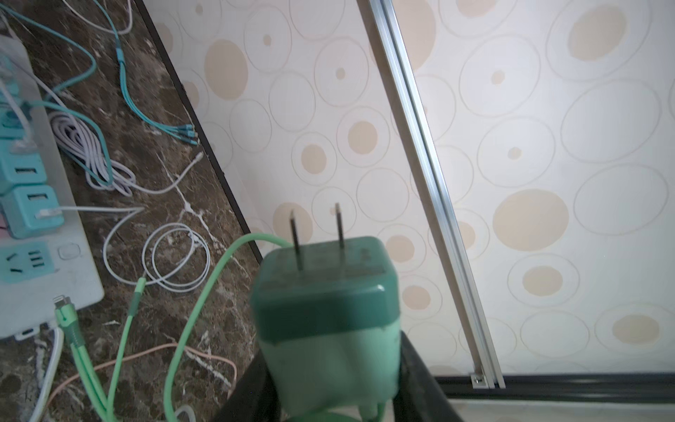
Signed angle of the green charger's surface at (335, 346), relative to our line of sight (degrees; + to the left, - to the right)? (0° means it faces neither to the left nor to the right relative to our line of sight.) -1
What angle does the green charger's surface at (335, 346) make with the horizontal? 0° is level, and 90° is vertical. 72 degrees
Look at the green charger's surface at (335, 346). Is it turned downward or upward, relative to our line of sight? downward
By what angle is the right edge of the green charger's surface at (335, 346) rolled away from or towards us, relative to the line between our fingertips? 0 degrees
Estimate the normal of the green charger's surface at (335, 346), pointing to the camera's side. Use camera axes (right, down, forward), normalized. x=0.02, y=0.30, z=-0.95
